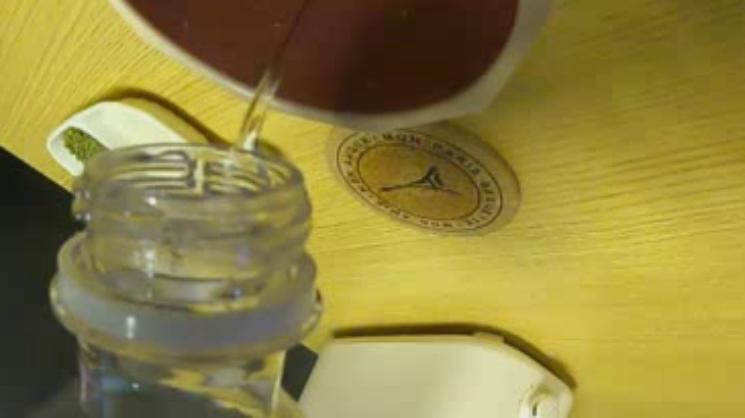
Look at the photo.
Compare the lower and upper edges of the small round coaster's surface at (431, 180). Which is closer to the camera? the upper edge
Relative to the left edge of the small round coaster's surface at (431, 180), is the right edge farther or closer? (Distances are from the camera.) closer
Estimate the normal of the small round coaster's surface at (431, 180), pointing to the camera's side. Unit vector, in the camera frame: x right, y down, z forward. x=-0.40, y=0.77, z=-0.50
